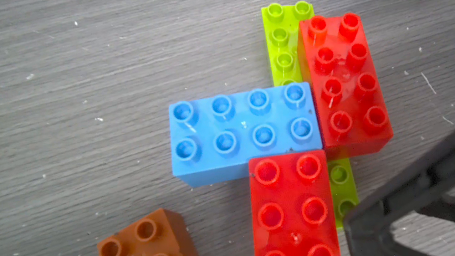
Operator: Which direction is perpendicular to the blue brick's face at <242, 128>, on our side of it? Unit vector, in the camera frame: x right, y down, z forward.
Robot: [-0.28, -0.43, -0.86]
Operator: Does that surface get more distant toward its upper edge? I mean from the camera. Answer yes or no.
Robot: yes
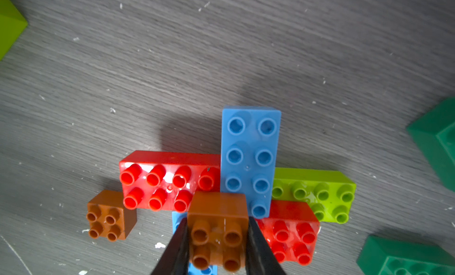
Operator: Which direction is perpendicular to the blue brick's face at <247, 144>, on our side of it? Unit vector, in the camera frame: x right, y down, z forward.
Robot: [-0.04, 0.28, -0.96]
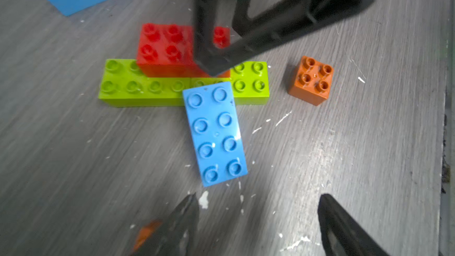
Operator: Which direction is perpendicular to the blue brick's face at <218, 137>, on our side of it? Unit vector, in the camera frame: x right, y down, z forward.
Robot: [0.06, 0.08, -0.99]
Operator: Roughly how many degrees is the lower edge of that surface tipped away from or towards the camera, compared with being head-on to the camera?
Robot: away from the camera by 7°
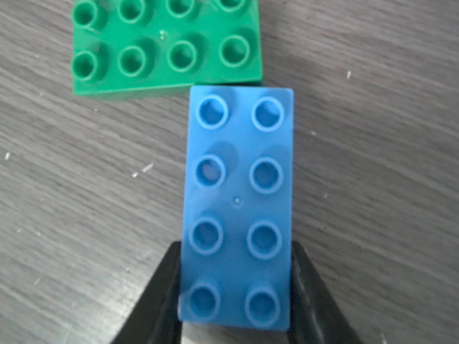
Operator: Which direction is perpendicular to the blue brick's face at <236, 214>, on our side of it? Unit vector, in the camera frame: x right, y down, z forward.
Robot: [-0.11, 0.12, -0.99]
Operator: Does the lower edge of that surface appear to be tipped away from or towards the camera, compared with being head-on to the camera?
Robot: away from the camera
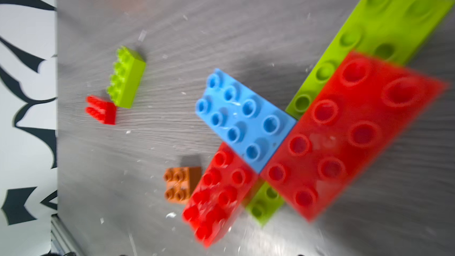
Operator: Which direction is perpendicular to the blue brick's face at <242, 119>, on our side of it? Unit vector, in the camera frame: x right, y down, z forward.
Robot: [-0.57, -0.19, -0.80]
